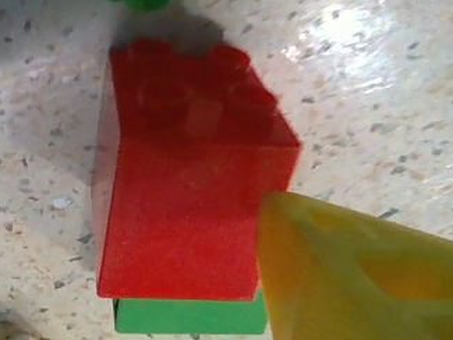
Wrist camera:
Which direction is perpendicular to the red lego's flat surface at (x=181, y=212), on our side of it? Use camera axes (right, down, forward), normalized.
x=0.23, y=0.63, z=-0.75
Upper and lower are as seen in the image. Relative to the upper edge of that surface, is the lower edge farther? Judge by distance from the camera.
yes
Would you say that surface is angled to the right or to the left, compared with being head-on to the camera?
to the right
